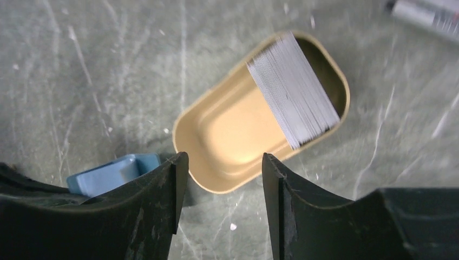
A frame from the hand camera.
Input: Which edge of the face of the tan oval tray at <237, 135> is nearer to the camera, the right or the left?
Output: the right edge
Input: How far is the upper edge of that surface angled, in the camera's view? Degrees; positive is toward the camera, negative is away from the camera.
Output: 12
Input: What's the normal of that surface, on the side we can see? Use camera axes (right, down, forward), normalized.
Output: [-0.41, 0.17, -0.90]
